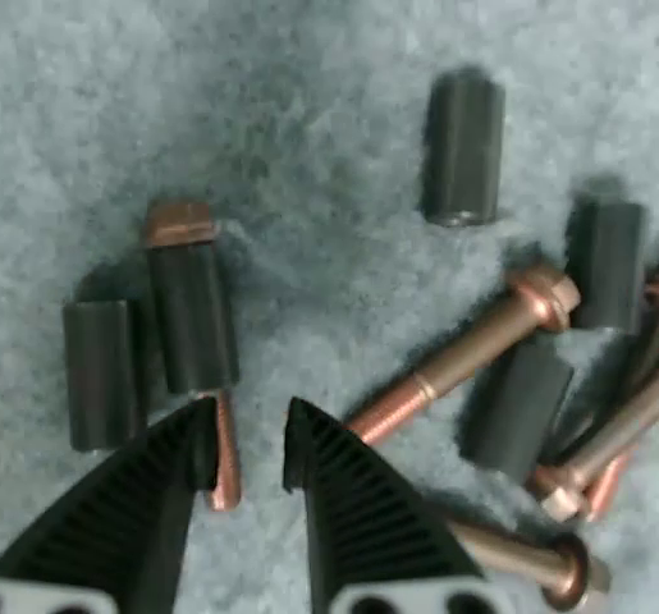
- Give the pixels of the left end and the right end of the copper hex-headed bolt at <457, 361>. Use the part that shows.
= <356, 436> and <569, 279>
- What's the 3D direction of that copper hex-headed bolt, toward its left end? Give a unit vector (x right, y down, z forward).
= (-0.80, 0.57, -0.18)
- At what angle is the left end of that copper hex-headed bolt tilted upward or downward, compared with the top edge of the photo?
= 36° downward
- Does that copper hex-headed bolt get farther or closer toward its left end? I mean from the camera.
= Closer
